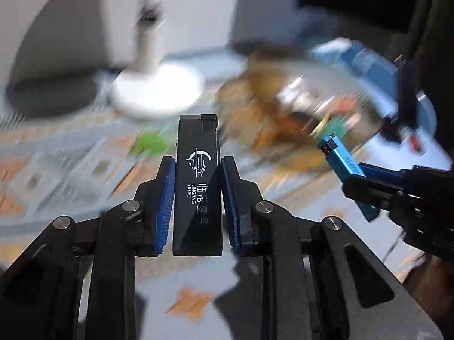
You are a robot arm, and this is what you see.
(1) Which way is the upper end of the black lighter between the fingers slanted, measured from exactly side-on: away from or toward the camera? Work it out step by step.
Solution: Ends: upper (x=196, y=114); lower (x=198, y=256)
Axis, lower to upper (right, down, forward): [-0.07, -0.95, 0.30]
Result: Away from the camera.
